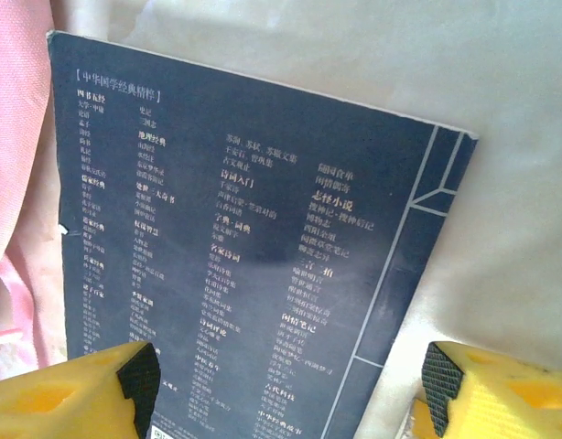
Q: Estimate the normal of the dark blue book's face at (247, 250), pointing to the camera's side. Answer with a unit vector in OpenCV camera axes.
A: (-0.41, 0.27, -0.87)
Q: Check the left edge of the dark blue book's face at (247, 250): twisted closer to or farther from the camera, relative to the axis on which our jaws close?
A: farther from the camera
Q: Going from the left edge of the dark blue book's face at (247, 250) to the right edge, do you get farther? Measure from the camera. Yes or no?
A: no
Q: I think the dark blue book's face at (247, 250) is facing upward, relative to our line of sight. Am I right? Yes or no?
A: no
